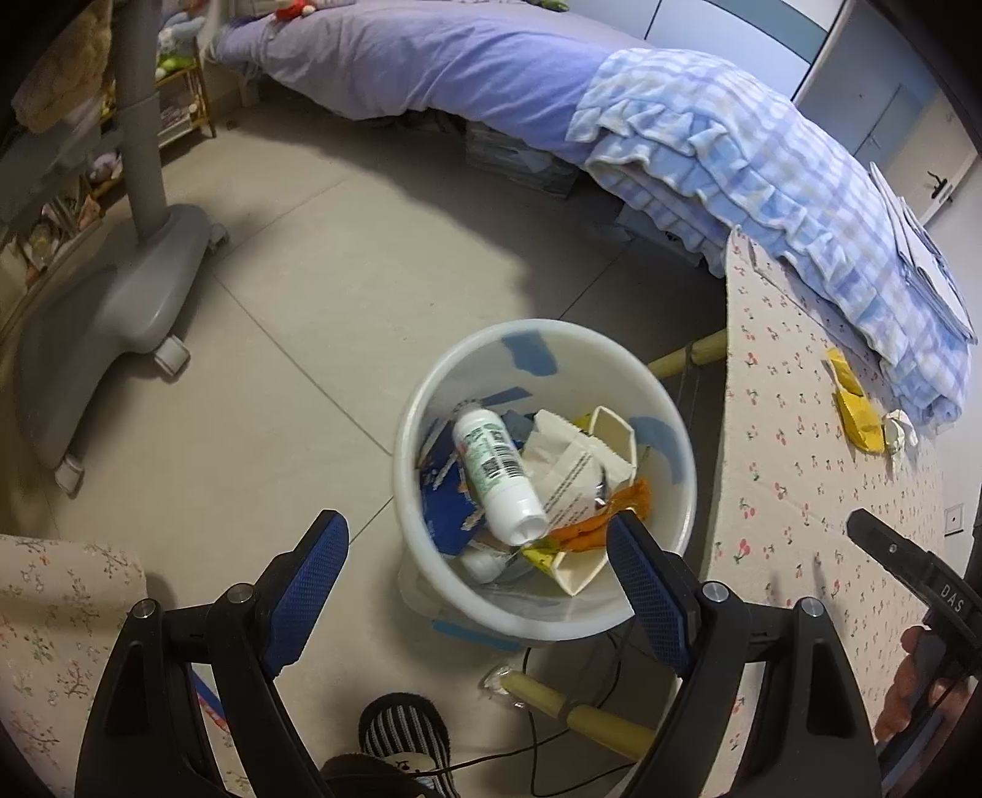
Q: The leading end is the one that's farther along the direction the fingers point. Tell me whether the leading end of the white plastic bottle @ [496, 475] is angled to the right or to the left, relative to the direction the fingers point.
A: left
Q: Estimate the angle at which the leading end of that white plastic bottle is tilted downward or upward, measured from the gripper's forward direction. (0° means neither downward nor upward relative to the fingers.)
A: up by 29 degrees
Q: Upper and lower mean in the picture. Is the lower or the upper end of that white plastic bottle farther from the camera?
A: upper
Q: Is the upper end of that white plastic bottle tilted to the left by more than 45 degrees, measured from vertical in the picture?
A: no
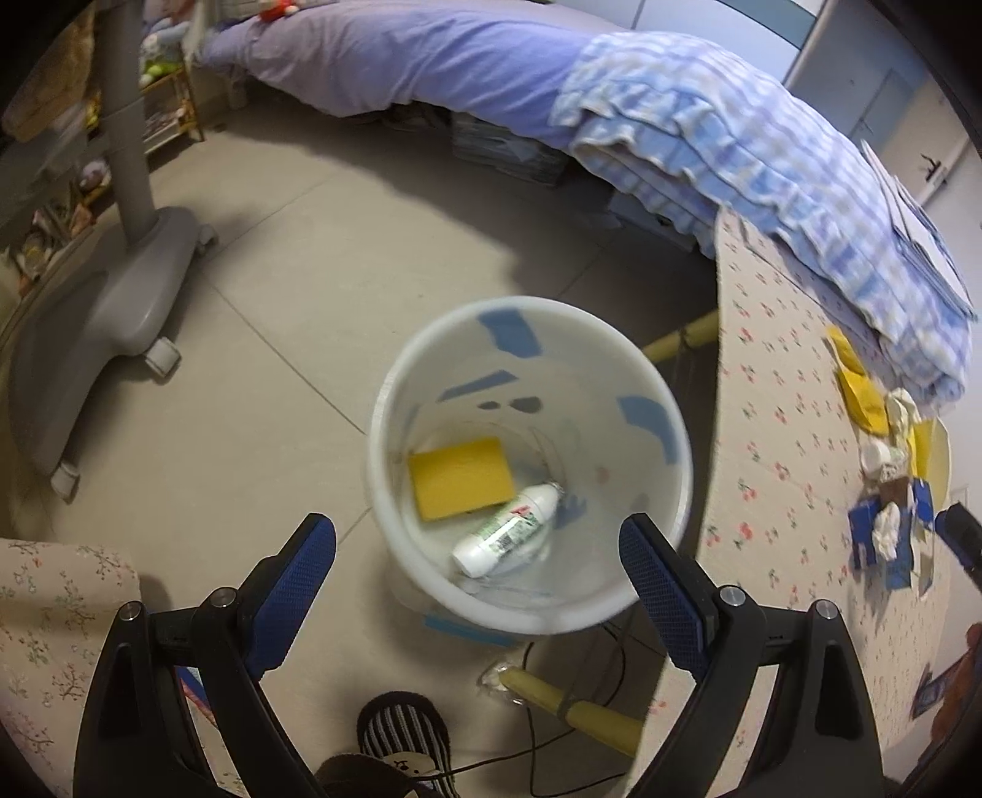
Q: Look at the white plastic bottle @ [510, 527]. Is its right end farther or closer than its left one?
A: farther
